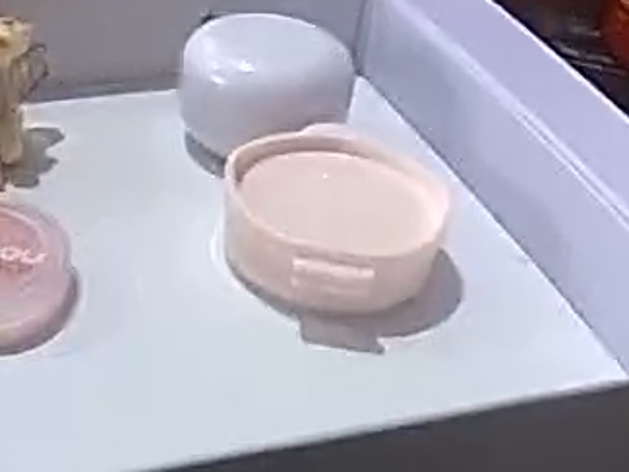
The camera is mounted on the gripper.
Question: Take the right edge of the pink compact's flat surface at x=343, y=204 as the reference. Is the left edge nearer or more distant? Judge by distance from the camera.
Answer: nearer

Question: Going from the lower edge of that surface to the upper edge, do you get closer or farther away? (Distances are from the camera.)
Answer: farther away

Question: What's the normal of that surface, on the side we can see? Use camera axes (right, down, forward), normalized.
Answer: (0.10, -0.82, -0.56)

